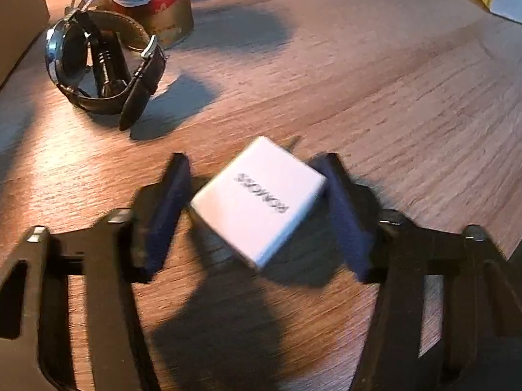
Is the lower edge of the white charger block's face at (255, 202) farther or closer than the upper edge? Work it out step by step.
Normal (right, down, forward): x=0.02, y=-0.41, z=-0.91
Result: Closer
